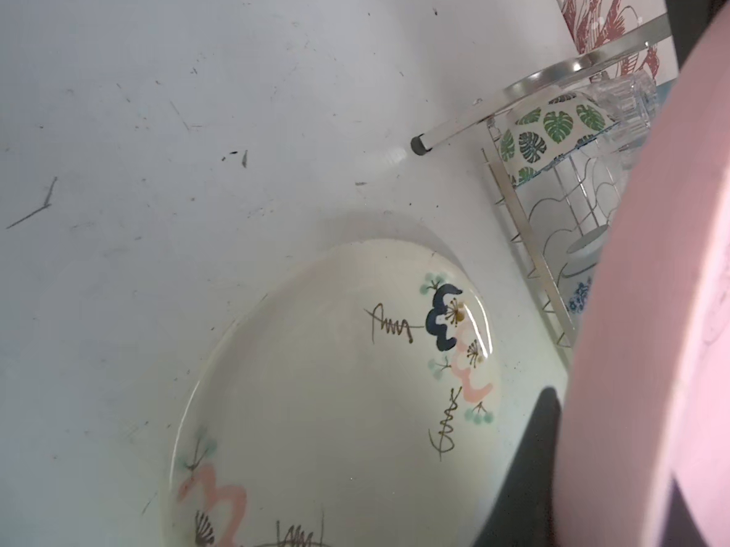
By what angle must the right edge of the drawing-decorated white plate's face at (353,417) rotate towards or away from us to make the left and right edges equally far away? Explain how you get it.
Normal (right, down, forward): x=0.49, y=-0.07, z=-0.87
Result: turn it 29° towards us
